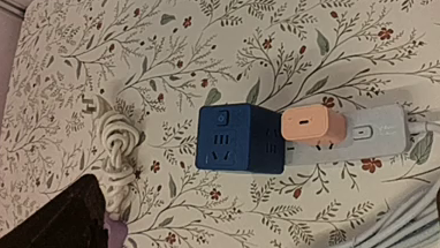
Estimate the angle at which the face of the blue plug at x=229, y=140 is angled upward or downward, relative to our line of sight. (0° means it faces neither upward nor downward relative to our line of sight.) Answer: Up by 8 degrees
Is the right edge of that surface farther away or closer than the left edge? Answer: Closer
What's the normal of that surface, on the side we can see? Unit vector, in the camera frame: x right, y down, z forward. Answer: (-0.63, -0.15, -0.76)
